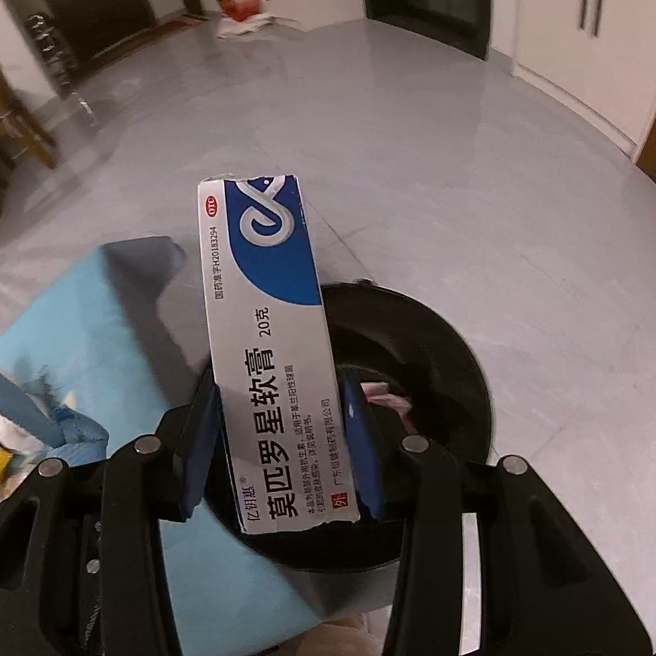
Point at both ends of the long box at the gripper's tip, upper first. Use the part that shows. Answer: <241, 174> and <304, 532>
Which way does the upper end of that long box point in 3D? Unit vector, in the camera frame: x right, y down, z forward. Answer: (-0.20, -0.97, 0.14)
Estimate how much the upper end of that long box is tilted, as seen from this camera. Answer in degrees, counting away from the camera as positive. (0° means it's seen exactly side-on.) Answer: 8
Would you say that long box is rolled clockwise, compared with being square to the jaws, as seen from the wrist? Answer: no
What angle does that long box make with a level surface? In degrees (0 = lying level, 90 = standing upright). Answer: 17°
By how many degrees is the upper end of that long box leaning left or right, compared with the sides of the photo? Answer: 10° left
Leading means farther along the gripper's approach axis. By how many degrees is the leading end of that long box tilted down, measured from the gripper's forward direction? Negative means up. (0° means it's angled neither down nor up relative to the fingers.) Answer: -60
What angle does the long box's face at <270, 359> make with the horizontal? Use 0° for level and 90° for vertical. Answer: 20°
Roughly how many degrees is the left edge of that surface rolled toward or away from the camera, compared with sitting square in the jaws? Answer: 1° toward
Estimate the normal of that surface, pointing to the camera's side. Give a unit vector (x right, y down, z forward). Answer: (0.14, -0.17, -0.98)
